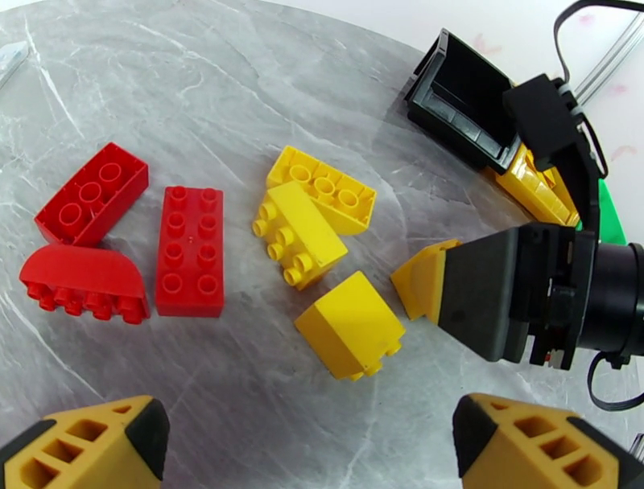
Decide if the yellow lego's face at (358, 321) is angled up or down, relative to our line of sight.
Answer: up
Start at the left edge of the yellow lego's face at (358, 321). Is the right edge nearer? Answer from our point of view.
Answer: no
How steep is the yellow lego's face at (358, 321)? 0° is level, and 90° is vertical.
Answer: 3 degrees
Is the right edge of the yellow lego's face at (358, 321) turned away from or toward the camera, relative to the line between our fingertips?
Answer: away
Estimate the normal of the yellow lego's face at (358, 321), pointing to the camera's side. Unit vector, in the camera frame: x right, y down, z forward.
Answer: x=0.33, y=-0.46, z=-0.83
